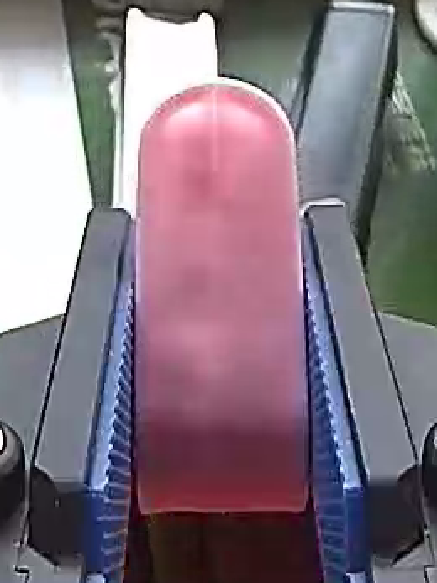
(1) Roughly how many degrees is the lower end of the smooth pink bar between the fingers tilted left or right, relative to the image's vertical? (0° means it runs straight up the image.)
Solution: 0°
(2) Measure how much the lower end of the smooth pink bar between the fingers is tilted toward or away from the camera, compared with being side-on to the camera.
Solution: 13° toward
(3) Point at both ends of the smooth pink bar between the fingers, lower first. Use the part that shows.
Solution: (x=216, y=514) and (x=218, y=79)
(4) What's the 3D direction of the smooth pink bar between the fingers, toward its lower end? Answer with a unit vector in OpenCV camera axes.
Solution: (0.00, 0.98, -0.21)
